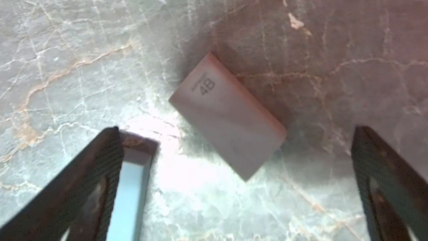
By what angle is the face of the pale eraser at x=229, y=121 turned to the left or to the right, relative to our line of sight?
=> left by 8°
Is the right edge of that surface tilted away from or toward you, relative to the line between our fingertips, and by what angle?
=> toward by 6°
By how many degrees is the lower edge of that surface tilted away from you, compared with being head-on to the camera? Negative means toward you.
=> 23
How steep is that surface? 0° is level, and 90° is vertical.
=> 1°
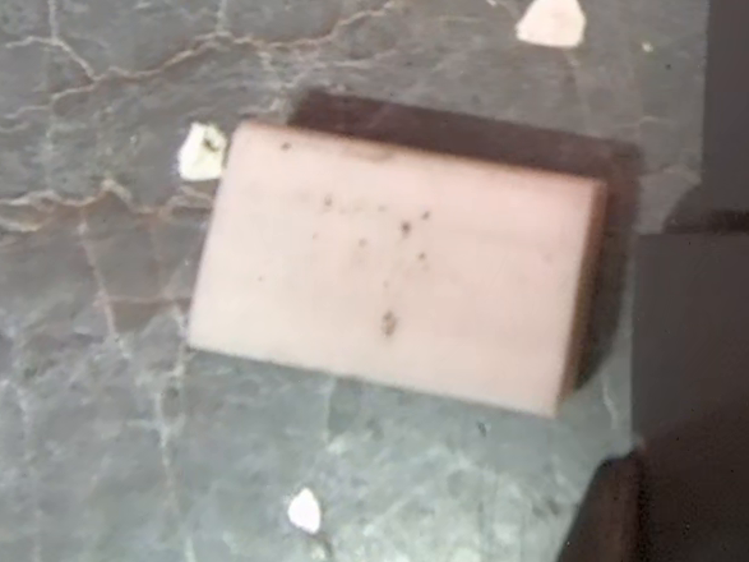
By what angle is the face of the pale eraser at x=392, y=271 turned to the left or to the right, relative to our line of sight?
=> left by 25°
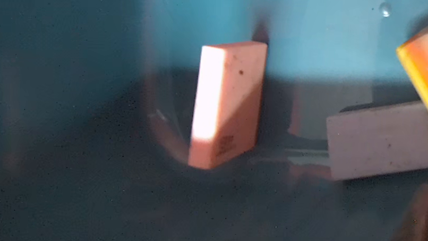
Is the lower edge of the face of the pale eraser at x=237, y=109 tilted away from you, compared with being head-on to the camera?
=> yes
